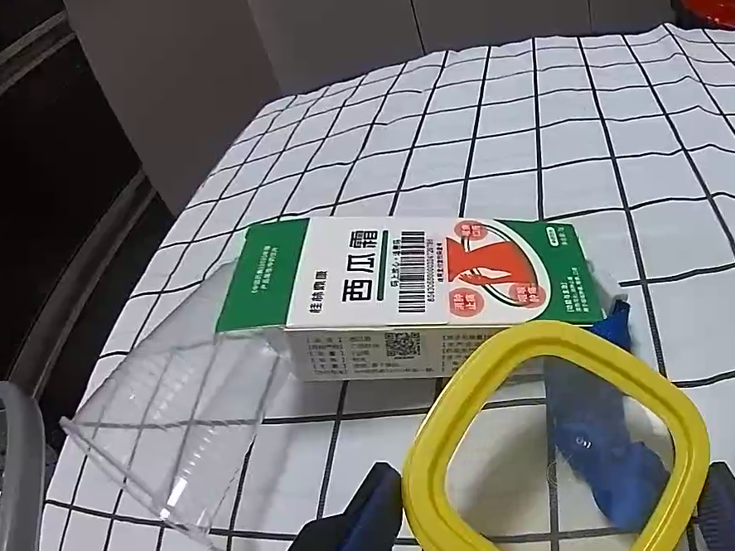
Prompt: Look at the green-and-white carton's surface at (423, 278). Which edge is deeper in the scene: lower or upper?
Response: upper

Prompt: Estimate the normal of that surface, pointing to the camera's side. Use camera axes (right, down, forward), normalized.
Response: x=-0.04, y=-0.71, z=-0.70

